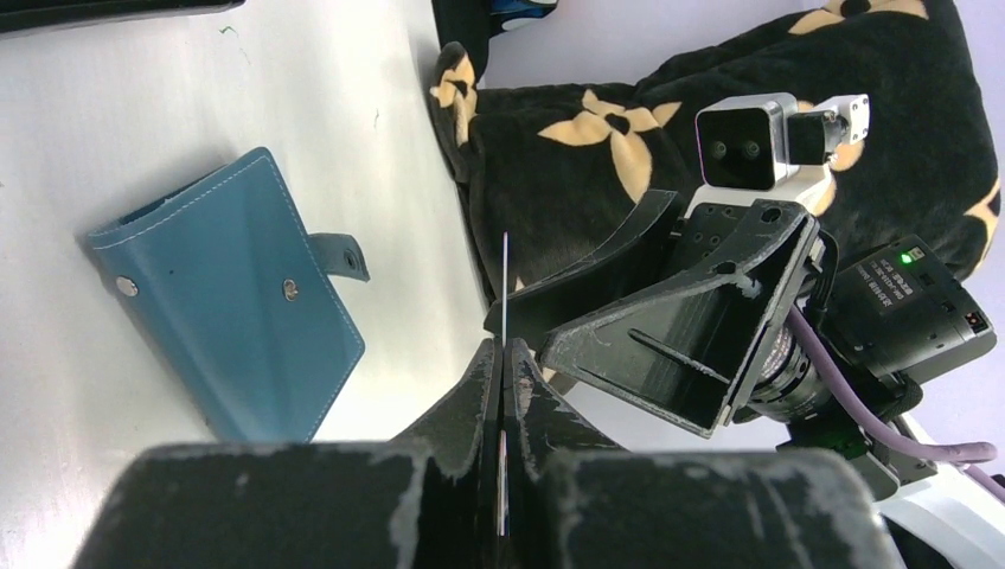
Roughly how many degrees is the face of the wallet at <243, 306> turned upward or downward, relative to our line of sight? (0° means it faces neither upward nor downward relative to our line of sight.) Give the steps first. Normal (right, down, forward): (0.96, -0.10, -0.27)
Result: upward by 7°
